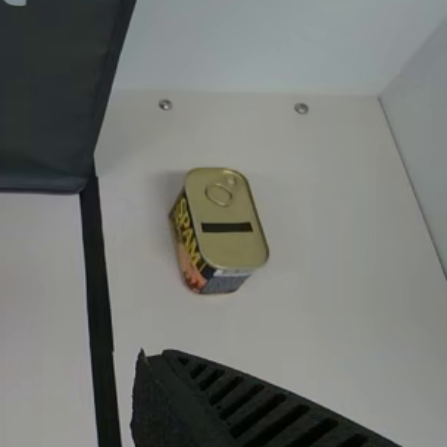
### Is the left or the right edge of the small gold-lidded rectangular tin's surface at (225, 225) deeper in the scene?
the right edge

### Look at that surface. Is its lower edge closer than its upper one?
yes

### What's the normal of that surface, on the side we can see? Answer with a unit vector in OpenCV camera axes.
(0.34, -0.57, -0.75)

